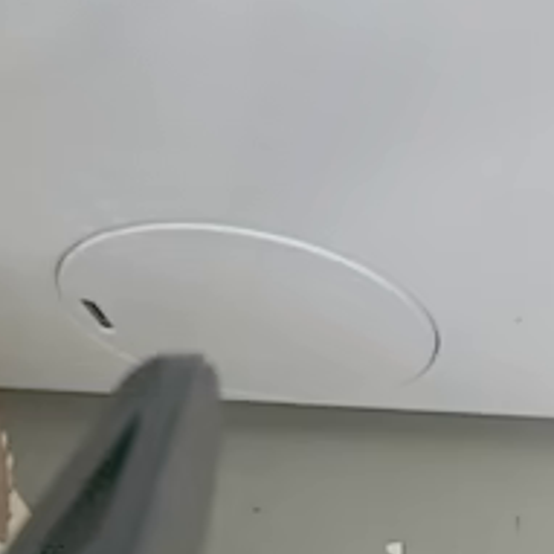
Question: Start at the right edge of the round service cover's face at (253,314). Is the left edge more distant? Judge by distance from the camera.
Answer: yes

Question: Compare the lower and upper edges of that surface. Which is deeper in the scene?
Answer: lower

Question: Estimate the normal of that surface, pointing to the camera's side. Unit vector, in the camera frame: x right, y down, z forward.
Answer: [-0.18, 0.85, -0.49]

